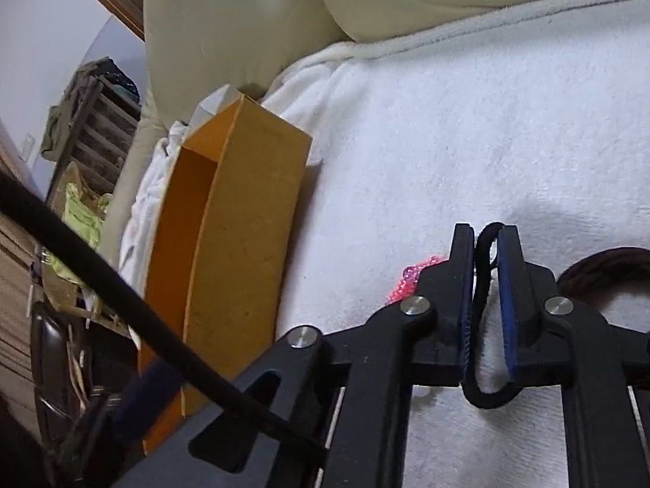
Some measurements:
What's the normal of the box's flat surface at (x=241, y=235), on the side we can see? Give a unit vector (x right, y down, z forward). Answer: (0.58, 0.02, -0.82)
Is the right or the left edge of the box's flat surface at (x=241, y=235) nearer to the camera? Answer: The left edge
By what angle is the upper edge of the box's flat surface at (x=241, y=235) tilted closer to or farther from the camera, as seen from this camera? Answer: 2 degrees closer to the camera
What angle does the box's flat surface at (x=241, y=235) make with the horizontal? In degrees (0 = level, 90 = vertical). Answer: 88 degrees
